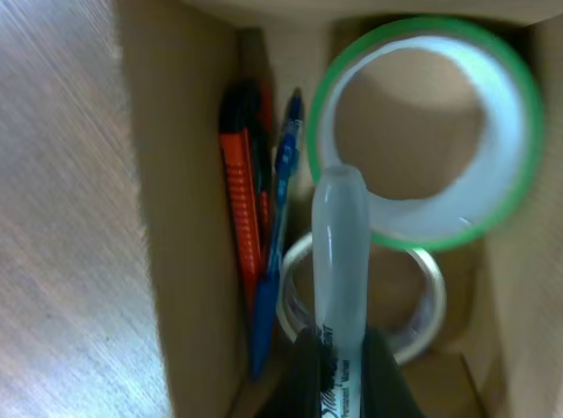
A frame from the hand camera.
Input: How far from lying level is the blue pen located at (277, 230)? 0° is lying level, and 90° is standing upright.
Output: 14°
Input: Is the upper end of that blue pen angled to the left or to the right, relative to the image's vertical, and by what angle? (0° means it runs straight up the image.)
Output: Right by 8°
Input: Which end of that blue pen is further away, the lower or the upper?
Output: Lower
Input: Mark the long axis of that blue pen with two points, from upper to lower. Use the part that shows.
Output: (297, 89) and (256, 379)
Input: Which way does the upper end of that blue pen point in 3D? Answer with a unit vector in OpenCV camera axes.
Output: (0.14, -0.98, -0.11)
